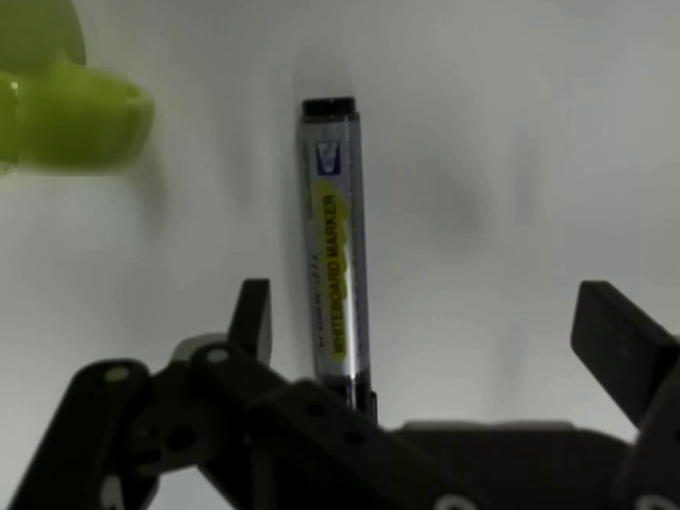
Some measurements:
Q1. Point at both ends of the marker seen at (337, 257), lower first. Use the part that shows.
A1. (342, 421) and (332, 98)

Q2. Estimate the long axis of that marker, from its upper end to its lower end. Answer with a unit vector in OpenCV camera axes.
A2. [0.03, 0.96, 0.28]

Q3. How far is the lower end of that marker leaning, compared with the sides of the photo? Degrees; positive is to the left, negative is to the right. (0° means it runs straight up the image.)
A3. -2

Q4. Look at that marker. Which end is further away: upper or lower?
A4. Lower

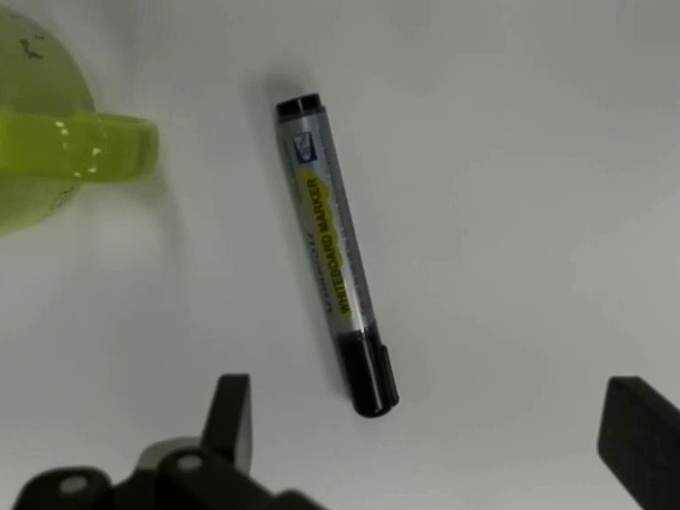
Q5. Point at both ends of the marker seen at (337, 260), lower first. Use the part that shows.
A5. (377, 416) and (294, 98)

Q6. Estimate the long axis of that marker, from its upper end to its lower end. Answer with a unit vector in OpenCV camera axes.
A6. [0.25, 0.95, 0.20]

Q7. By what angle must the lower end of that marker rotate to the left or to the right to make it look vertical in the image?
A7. Turn it 15° left

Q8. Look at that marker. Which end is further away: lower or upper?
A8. Lower

